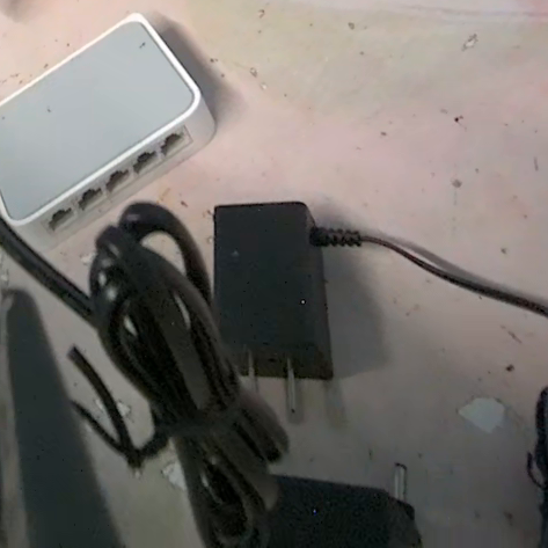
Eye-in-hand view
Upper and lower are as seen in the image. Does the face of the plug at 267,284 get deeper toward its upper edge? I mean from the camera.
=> yes
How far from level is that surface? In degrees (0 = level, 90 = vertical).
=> 1 deg
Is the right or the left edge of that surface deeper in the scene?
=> left
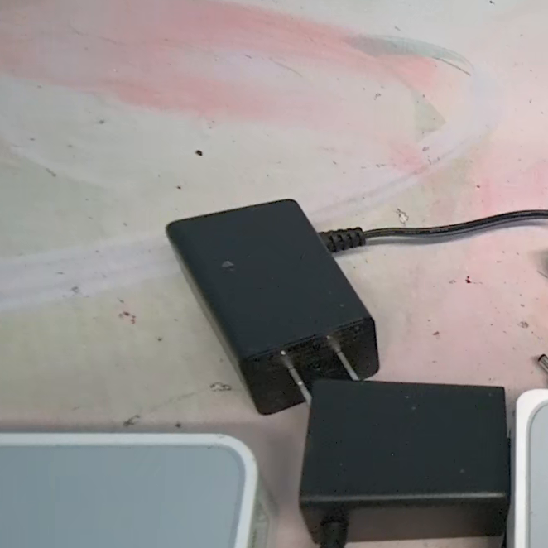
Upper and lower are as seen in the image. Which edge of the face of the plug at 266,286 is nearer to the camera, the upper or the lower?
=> lower
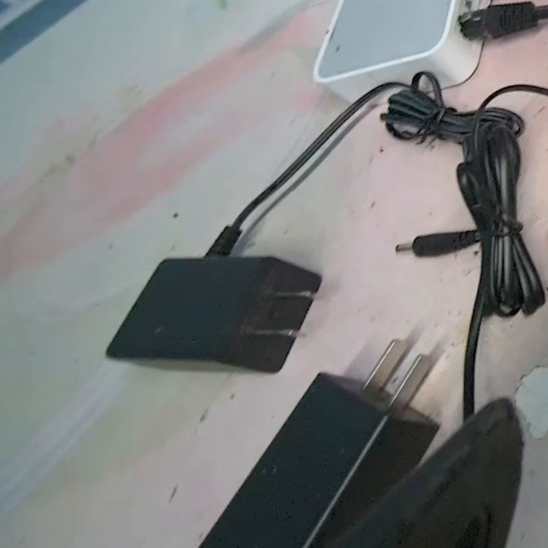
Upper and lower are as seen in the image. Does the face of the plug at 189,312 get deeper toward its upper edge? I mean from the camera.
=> yes
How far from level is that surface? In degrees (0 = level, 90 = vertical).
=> 1 deg
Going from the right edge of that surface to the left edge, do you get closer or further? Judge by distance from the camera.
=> further
